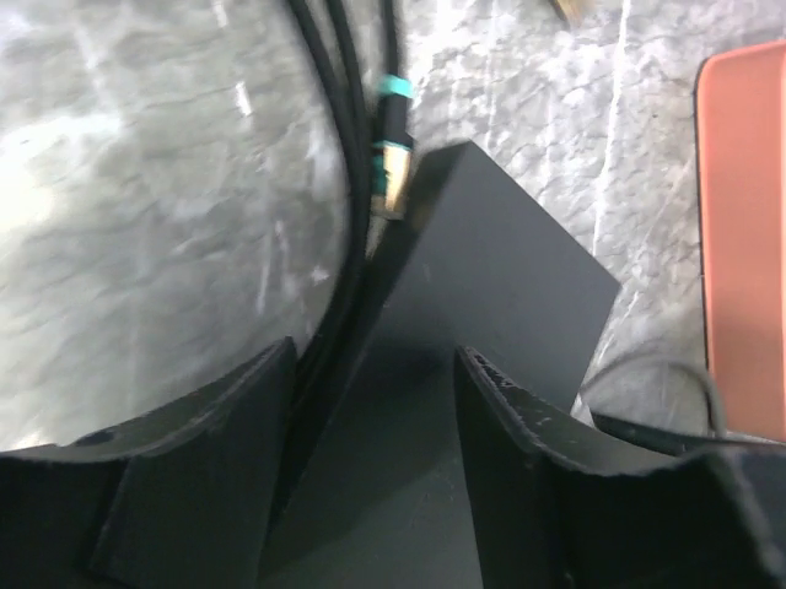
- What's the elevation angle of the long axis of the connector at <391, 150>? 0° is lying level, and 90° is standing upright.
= 2°
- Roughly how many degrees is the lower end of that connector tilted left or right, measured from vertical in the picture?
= Left by 2°
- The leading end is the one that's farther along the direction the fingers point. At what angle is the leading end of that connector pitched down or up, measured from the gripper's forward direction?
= Up by 42°
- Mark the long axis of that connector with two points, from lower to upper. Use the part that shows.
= <389, 218> and <394, 76>
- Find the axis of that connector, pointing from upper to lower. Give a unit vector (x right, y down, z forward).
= [-0.04, 1.00, 0.03]
